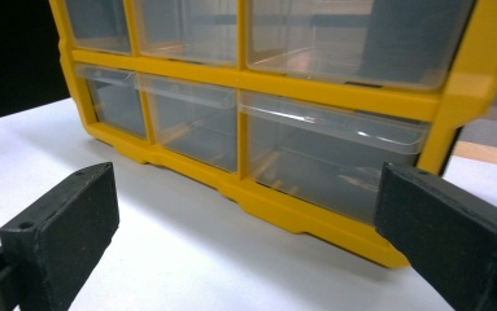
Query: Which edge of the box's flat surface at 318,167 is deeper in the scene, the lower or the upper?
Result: The lower edge.
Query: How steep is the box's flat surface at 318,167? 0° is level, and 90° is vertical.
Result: 89°.
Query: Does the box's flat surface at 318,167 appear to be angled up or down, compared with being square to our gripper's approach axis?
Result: Down.
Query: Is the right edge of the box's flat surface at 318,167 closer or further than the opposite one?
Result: Closer.
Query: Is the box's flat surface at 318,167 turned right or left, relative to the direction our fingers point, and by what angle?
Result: Left by 39°.
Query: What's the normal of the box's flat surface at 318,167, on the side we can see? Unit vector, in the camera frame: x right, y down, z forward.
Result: (-0.55, 0.40, -0.73)
